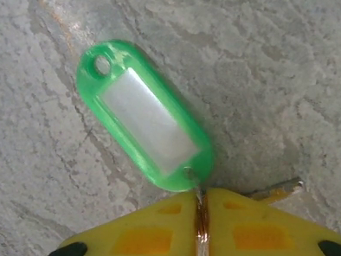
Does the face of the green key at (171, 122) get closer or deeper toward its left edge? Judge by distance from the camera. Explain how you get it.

Normal (right, down, forward): (-0.29, 0.35, -0.89)
Result: Deeper

